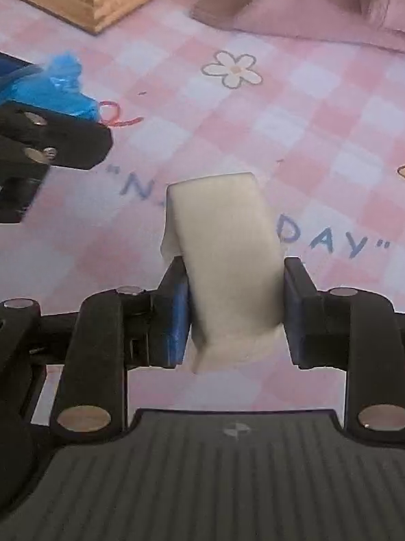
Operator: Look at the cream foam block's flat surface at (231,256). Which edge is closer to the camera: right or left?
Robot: The left edge.
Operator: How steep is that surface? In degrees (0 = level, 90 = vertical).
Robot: 2 degrees.
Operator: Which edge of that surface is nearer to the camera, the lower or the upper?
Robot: The lower edge.
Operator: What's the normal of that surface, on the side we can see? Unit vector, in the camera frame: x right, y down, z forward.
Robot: (0.08, -0.42, -0.90)
